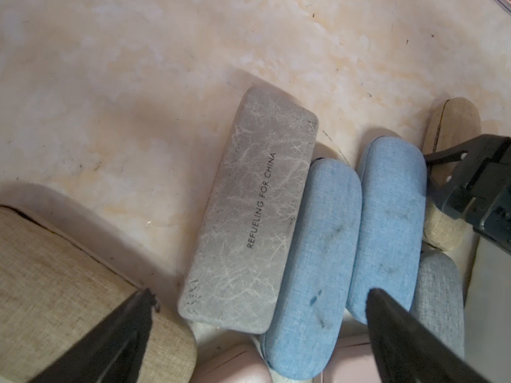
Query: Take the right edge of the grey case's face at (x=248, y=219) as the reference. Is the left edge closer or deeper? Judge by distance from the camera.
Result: Closer.
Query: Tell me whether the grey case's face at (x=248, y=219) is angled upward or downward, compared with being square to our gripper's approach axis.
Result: Up.
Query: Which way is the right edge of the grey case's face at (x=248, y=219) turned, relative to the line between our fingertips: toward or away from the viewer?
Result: Away.
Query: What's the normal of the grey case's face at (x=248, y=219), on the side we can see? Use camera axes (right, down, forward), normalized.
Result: x=0.31, y=-0.04, z=-0.95
